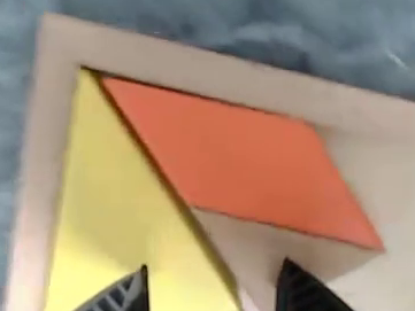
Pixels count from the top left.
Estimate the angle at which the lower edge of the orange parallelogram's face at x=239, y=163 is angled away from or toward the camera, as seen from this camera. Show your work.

Normal (right, down, forward): (-0.07, 0.18, -0.98)
Result: 11° away.

